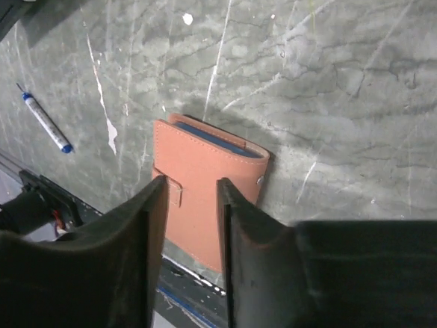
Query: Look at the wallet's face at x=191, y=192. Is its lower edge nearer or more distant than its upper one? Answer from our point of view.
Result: More distant.
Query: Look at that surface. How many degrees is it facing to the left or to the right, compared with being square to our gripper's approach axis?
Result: 38° to the left.
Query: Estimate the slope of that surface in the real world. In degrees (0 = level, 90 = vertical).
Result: 3°.
